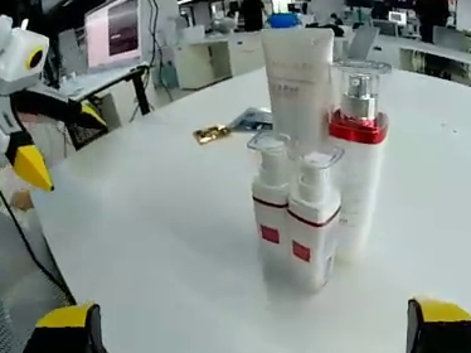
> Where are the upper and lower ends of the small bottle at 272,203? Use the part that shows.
272,131 and 271,275
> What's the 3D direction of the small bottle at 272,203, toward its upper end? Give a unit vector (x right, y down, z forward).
(-0.07, -0.87, -0.50)
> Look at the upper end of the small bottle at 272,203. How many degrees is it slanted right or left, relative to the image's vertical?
0°
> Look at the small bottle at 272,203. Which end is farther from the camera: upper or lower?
The lower end
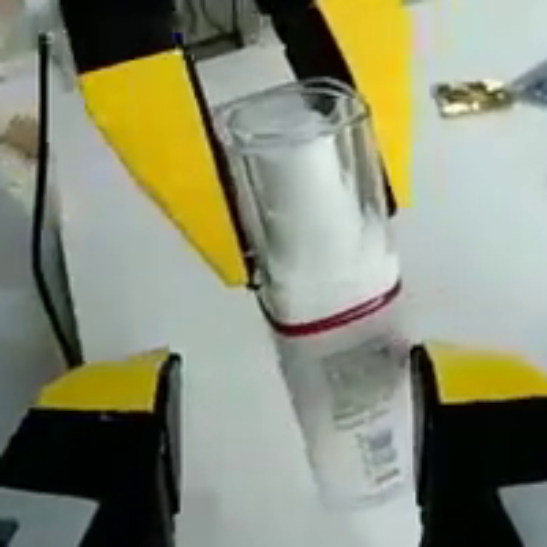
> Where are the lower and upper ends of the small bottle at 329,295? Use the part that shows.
371,502 and 287,85
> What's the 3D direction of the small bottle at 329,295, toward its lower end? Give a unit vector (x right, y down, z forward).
(0.20, 0.85, 0.49)
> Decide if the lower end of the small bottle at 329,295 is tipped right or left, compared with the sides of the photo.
Right
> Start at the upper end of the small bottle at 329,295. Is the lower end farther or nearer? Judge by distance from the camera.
Farther
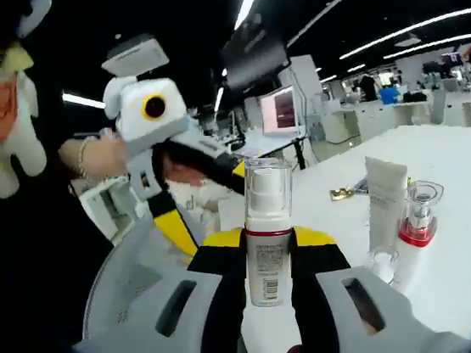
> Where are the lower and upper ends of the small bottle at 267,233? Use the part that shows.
268,306 and 266,159
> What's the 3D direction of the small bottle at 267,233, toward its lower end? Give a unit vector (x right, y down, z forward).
(0.01, 1.00, 0.08)
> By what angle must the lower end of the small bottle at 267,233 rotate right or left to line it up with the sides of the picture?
Turn it 1° left
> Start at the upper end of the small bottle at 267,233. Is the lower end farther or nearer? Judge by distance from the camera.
Farther
